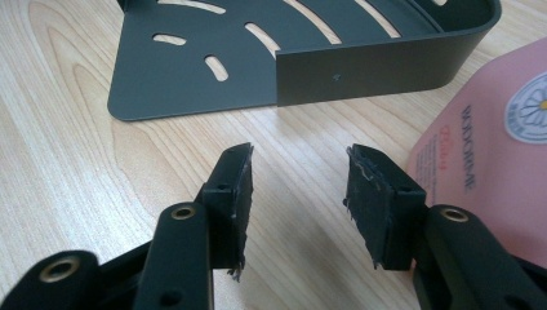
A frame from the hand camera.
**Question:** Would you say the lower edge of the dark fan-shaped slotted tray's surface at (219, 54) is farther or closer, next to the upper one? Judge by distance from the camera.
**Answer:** Closer

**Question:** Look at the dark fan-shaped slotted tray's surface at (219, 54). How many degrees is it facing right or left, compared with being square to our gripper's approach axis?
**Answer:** 3 degrees left

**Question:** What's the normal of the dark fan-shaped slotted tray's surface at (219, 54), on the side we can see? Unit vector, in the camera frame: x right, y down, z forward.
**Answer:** (-0.02, -0.46, -0.89)

